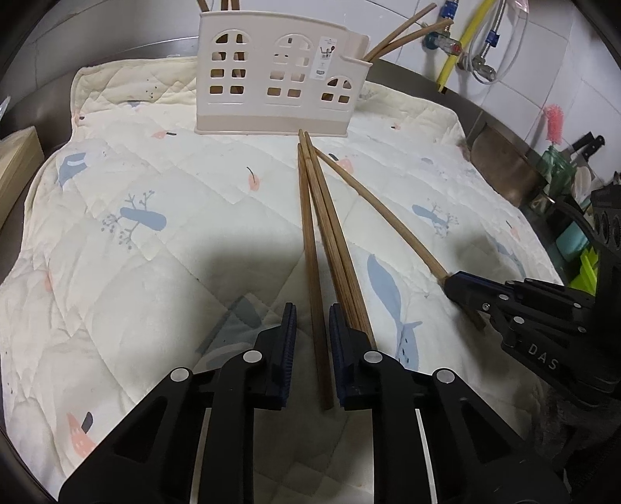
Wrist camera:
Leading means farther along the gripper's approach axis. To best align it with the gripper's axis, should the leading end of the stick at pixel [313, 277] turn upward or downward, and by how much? turn it downward by 38°
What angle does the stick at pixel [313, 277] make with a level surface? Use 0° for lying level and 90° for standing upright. 1°
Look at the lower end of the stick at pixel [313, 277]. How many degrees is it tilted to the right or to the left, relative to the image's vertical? to the right by 6°
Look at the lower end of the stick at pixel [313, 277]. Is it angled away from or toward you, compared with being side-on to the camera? toward me
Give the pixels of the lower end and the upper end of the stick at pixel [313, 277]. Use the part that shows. [327, 410] and [299, 143]
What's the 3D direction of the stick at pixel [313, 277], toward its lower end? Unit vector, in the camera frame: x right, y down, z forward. (0.08, 0.81, -0.58)
